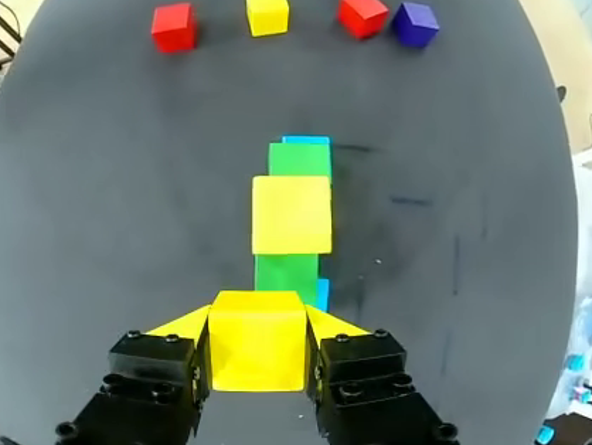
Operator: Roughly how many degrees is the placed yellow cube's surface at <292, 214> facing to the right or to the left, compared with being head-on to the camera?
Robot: right by 5 degrees
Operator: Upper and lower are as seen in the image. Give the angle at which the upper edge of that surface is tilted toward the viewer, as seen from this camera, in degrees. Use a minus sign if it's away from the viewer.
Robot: -7
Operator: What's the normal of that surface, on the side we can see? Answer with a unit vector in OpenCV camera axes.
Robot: [0.10, -0.10, -0.99]
